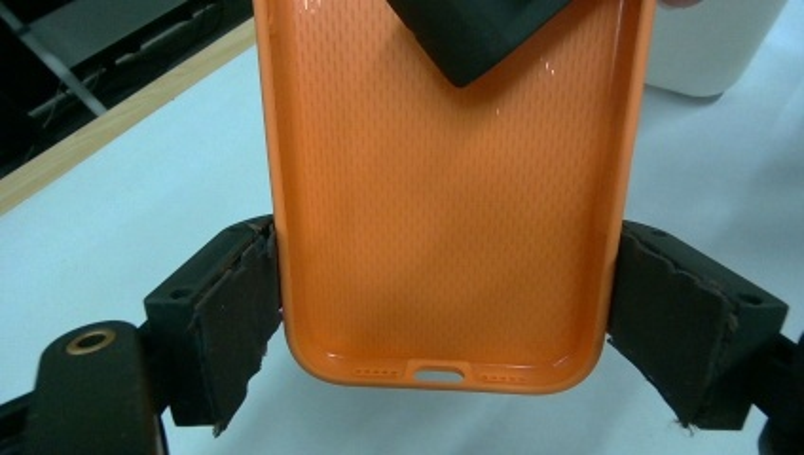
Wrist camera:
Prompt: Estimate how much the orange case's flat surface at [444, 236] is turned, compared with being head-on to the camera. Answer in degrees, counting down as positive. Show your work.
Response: Normal (right, down, forward): [-0.09, 0.11, -0.99]
Result: 7

